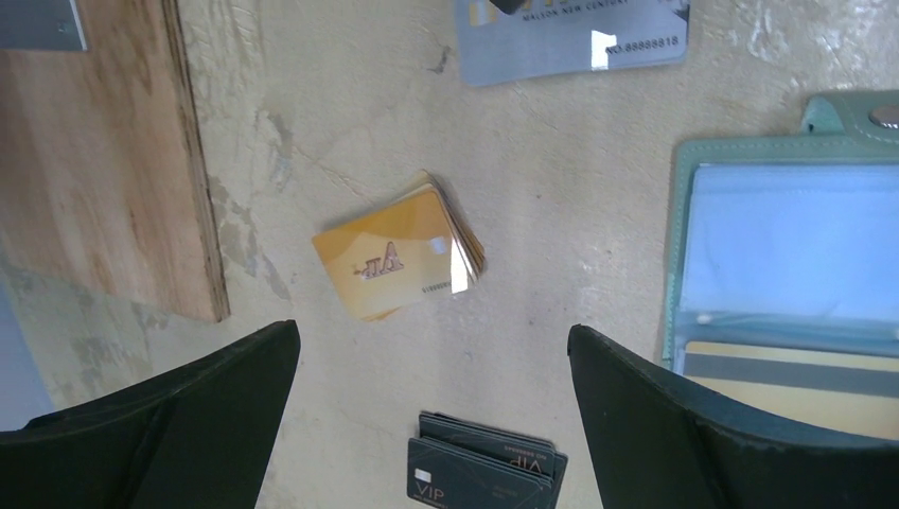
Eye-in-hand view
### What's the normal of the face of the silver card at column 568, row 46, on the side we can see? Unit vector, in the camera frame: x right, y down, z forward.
(-0.37, 0.36, -0.86)

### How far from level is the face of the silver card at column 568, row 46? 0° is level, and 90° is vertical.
1°

